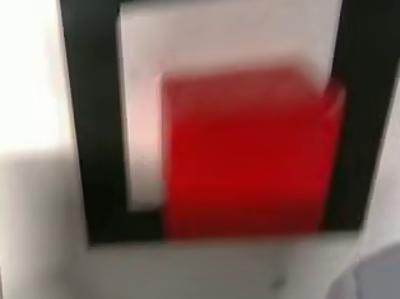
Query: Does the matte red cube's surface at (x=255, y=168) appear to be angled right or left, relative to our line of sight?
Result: right
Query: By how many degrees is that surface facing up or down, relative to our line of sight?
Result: down by 26°
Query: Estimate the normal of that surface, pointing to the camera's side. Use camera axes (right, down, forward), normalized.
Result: (0.12, 0.40, -0.91)
